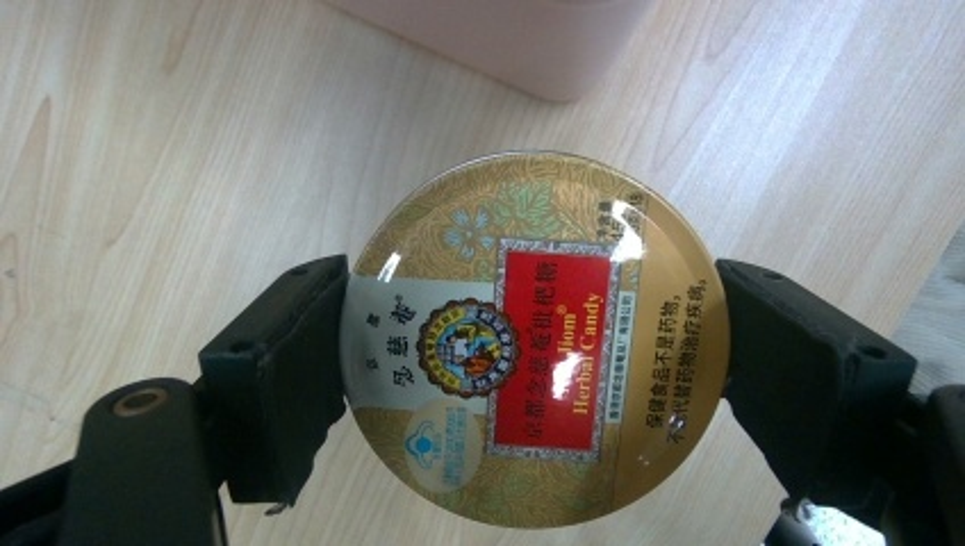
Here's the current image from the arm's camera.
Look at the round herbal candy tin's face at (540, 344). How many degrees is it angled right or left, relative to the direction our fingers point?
left by 3 deg
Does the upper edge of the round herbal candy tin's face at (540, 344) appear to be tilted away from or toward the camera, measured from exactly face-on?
toward
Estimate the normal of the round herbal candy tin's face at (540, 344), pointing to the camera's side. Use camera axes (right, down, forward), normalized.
x=-0.05, y=0.16, z=-0.99
